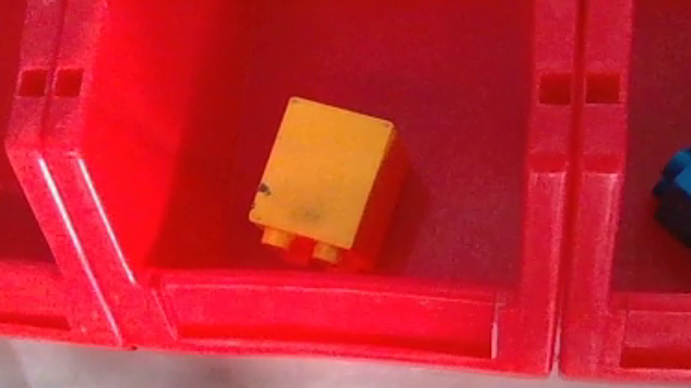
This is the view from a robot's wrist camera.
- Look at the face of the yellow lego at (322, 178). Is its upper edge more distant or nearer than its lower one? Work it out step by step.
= Normal (right, down, forward): (-0.23, -0.32, -0.92)
Result: More distant
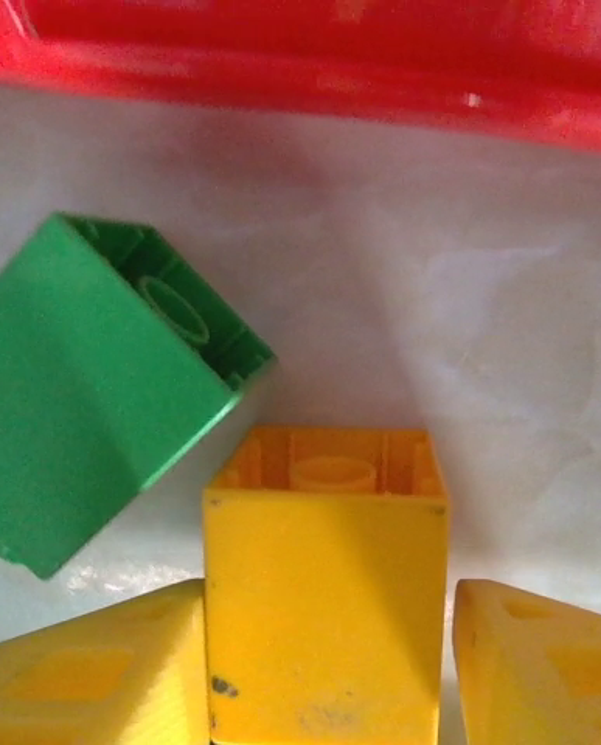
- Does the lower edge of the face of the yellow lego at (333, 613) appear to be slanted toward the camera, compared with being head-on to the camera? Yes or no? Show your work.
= Normal (right, down, forward): (-0.11, 0.12, -0.99)
Result: No
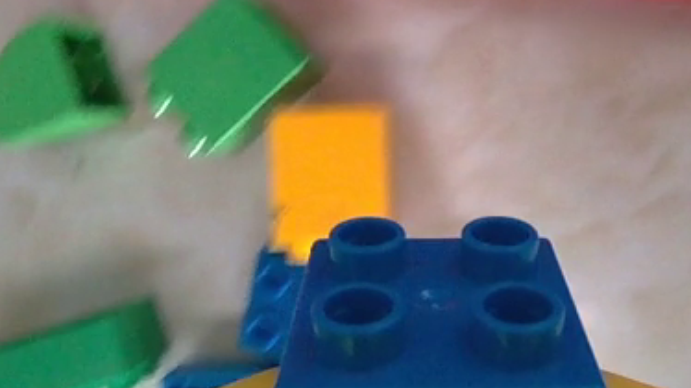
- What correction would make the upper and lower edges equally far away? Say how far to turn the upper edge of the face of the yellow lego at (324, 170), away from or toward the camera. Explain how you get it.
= Normal (right, down, forward): (-0.13, 0.09, -0.99)
Result: Turn it away from the camera by 3 deg
